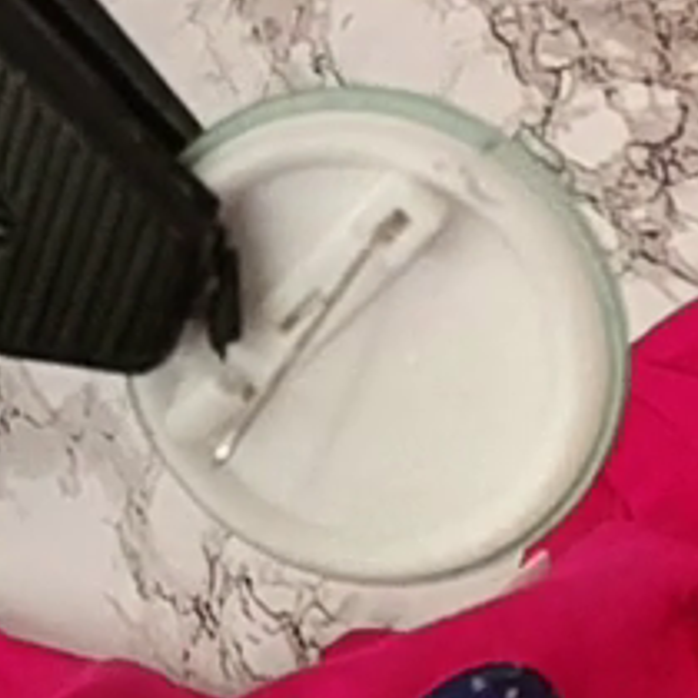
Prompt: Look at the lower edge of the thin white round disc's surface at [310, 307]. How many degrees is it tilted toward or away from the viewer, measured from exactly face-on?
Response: 25 degrees away

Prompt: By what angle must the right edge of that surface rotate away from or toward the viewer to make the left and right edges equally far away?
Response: turn it 17 degrees away from the viewer

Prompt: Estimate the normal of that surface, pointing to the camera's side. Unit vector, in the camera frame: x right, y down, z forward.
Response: x=-0.24, y=0.44, z=-0.86

